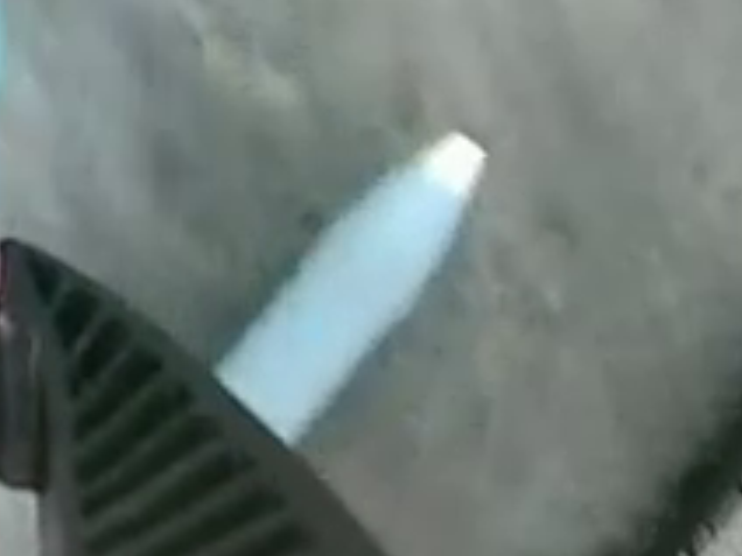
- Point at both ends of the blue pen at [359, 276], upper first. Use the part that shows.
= [469, 139] and [250, 413]
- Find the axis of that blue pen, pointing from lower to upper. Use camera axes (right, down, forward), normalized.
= (0.62, -0.78, 0.07)
